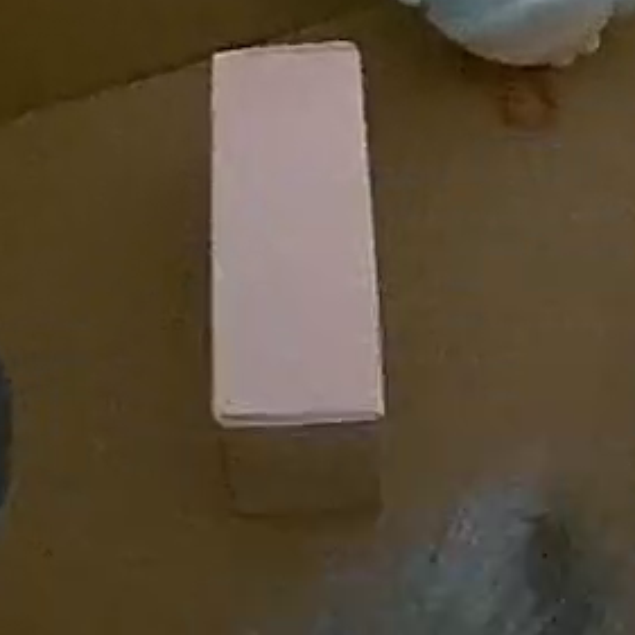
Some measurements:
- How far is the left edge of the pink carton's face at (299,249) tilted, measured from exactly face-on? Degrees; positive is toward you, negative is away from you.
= 0
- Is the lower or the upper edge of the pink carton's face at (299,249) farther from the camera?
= Upper
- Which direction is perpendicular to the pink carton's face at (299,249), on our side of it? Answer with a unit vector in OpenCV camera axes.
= [0.01, -0.49, -0.87]
